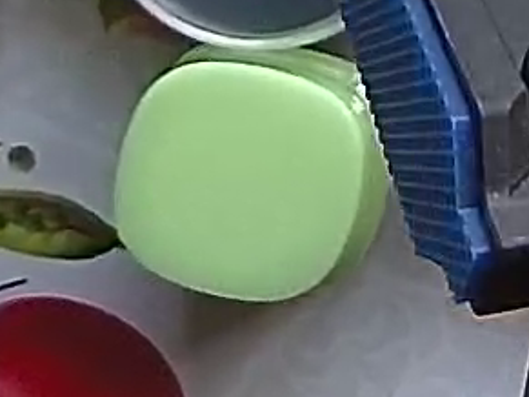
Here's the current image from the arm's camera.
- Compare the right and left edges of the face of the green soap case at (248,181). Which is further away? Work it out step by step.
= Normal (right, down, forward): x=-0.20, y=0.15, z=-0.97
Result: Left
